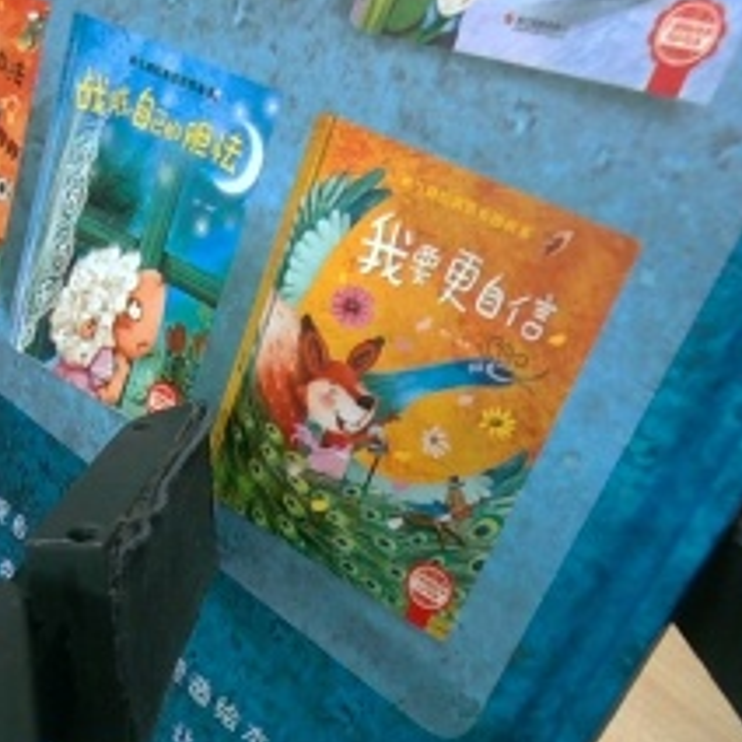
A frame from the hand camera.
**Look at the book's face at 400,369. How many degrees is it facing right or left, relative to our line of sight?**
left by 27°

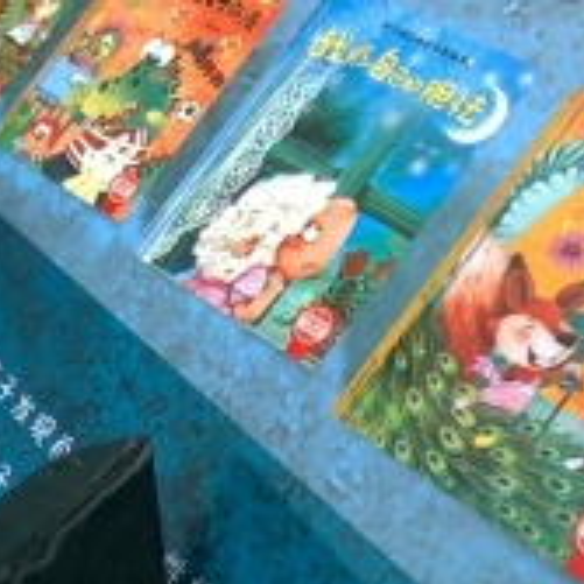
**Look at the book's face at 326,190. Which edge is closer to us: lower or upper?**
lower

